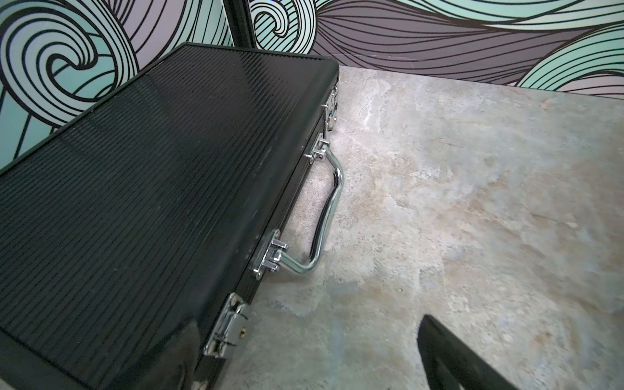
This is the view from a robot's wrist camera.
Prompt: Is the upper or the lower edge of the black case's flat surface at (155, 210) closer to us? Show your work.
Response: Normal (right, down, forward): [-0.04, -0.60, -0.80]
Result: the lower edge

